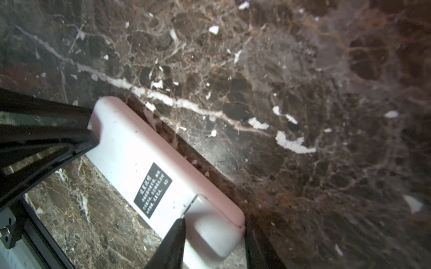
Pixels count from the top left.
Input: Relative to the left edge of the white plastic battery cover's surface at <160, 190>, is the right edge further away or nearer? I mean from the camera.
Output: Nearer
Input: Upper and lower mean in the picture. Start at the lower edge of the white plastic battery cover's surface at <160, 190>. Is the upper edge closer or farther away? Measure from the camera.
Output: Closer
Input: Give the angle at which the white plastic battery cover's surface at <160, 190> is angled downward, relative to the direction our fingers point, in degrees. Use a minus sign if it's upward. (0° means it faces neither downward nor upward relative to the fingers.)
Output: -21
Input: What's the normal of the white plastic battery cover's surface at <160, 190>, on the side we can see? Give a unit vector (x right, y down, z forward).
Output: x=-0.31, y=0.07, z=-0.95
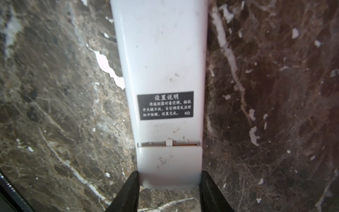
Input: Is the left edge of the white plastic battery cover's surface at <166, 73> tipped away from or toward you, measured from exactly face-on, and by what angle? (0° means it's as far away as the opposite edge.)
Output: Toward by 1 degree
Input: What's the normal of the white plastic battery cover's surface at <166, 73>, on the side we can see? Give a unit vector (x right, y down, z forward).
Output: x=0.05, y=0.30, z=-0.95
